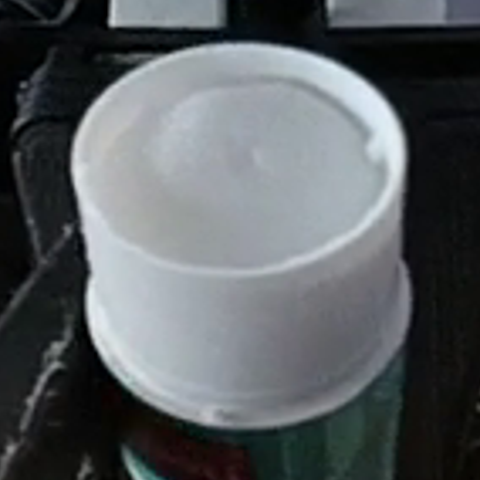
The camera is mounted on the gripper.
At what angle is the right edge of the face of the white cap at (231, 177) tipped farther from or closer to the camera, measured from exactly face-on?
closer to the camera by 3°

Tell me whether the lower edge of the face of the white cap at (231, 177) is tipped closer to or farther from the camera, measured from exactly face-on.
closer to the camera

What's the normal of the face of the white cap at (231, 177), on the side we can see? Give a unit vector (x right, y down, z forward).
x=-0.04, y=-0.31, z=-0.95

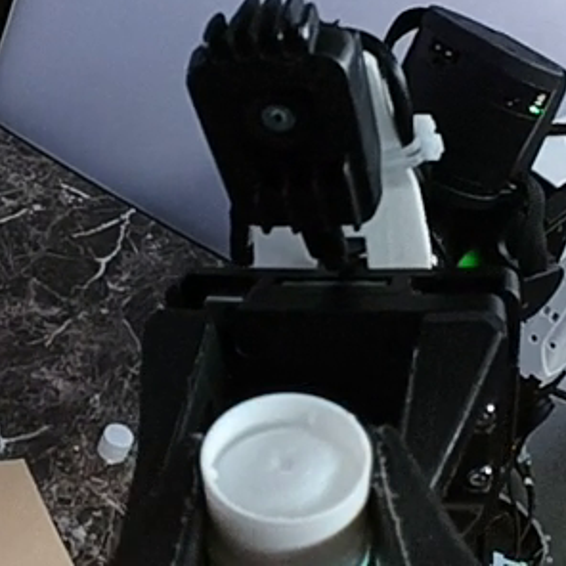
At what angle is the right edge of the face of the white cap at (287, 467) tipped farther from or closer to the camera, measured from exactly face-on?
closer to the camera by 1°

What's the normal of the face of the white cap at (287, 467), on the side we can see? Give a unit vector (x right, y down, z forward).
x=-0.02, y=-0.67, z=-0.74

